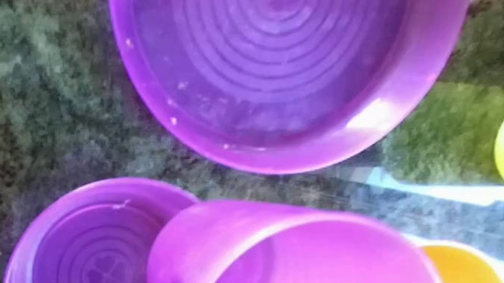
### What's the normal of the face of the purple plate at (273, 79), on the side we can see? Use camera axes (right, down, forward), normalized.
(0.44, 0.08, -0.89)

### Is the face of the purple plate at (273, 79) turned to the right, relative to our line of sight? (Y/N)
Y

